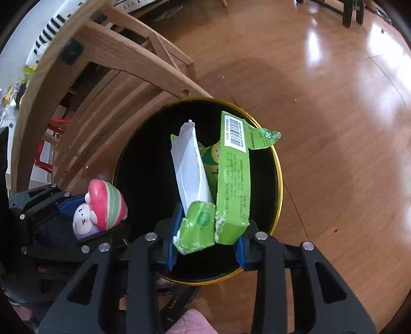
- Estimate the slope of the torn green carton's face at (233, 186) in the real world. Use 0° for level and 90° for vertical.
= 42°
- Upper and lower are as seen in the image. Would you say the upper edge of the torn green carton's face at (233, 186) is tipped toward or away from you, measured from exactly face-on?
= Away from me
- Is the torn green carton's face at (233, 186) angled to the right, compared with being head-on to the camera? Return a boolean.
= True
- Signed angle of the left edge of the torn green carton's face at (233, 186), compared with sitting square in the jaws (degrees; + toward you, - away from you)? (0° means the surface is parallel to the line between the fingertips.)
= 16
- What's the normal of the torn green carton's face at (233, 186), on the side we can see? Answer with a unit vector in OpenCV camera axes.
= x=0.27, y=-0.53, z=-0.80
